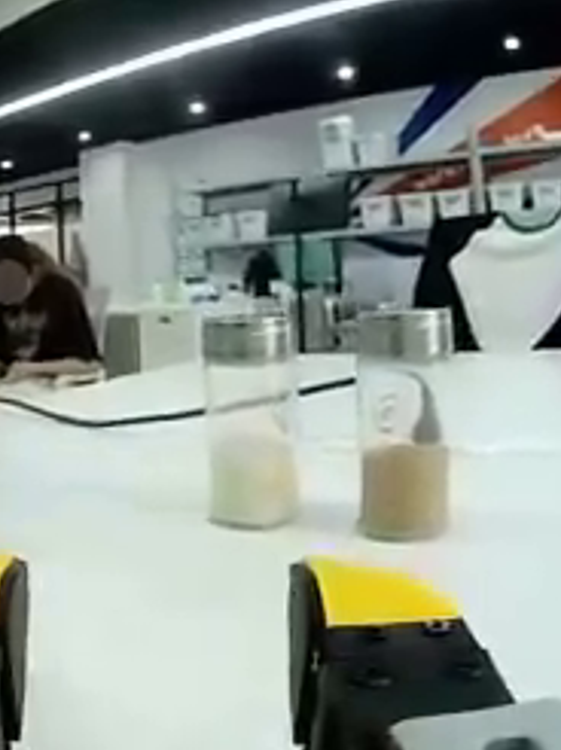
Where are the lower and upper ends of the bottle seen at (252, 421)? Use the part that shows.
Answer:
(256, 528) and (246, 313)
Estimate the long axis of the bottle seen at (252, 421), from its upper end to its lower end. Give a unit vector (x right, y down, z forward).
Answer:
x=0.06, y=0.99, z=0.15
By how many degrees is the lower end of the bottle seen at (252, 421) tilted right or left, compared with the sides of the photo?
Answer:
3° right
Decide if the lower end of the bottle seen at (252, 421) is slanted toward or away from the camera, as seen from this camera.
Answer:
away
